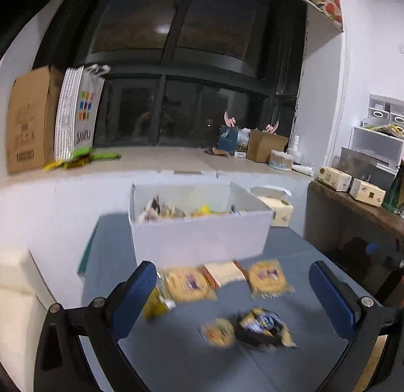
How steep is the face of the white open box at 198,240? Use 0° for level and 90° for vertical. 90°.
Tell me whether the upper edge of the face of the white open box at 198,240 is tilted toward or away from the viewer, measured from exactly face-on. Toward.
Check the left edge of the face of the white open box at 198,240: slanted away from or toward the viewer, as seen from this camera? Toward.
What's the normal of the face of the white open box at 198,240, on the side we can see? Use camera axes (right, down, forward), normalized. (0.33, 0.38, -0.87)
